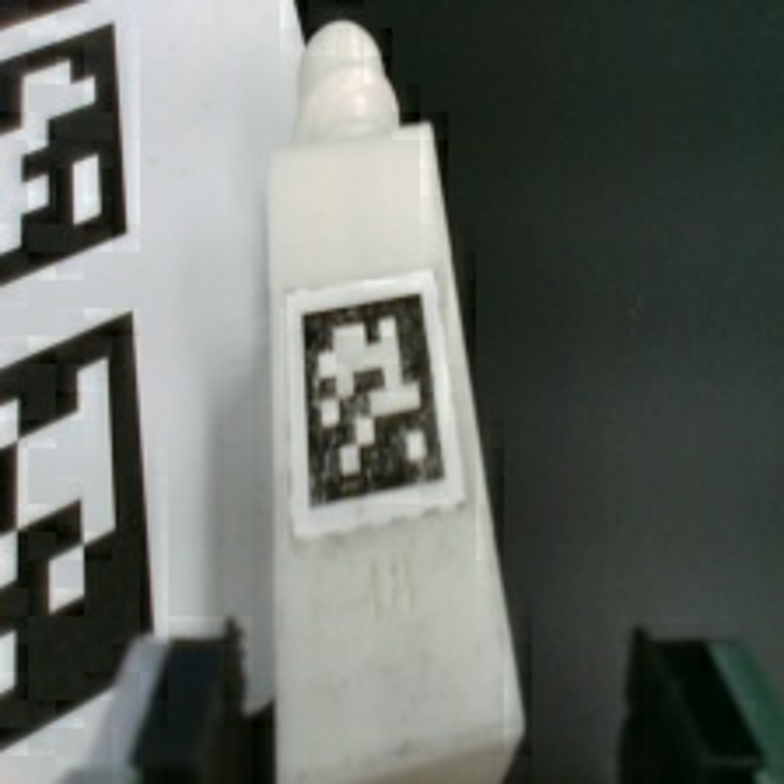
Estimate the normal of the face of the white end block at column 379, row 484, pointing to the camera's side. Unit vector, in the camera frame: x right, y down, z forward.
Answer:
(0.01, -0.57, -0.82)
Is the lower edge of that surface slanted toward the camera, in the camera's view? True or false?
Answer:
true
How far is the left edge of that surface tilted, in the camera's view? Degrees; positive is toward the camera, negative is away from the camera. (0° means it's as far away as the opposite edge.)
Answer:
0
